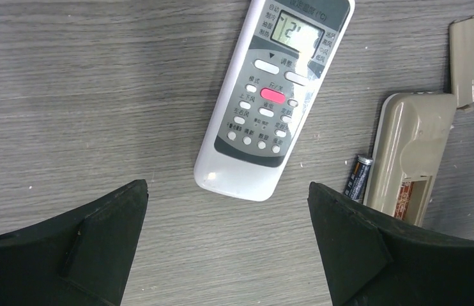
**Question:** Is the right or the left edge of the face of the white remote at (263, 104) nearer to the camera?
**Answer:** left

